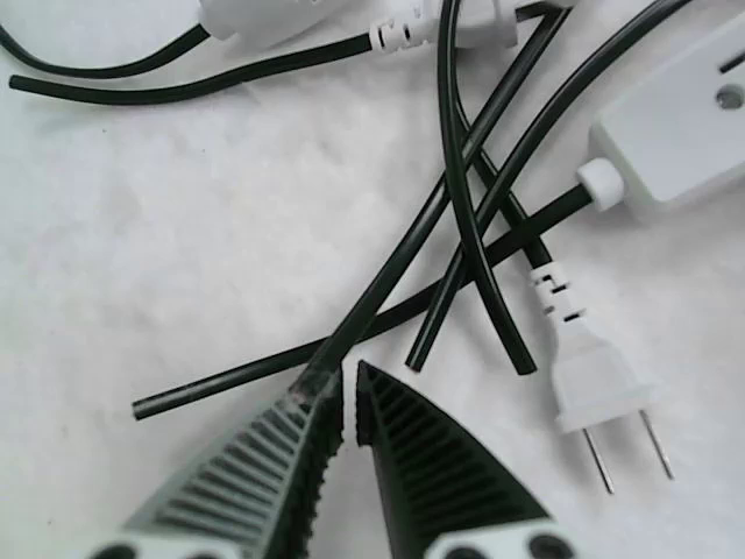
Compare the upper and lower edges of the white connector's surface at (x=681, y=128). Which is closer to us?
Lower

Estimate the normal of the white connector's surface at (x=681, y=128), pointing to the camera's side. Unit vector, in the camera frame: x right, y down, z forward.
[-0.33, -0.14, -0.93]

